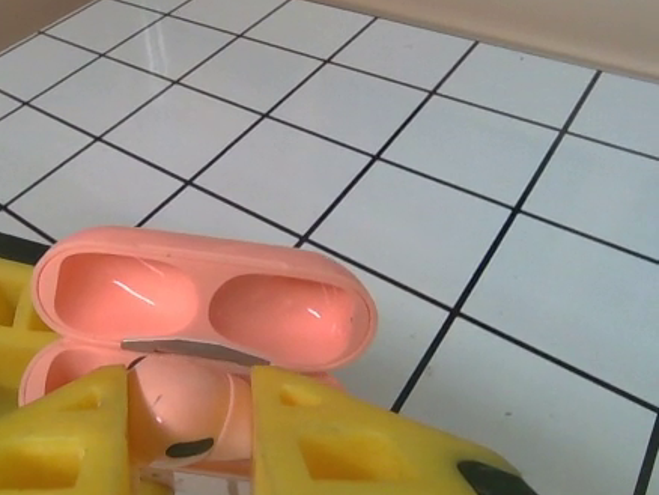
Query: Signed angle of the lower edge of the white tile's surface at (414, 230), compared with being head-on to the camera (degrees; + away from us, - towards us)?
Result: -44
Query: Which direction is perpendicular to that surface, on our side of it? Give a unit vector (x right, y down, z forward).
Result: x=0.06, y=-0.67, z=-0.74
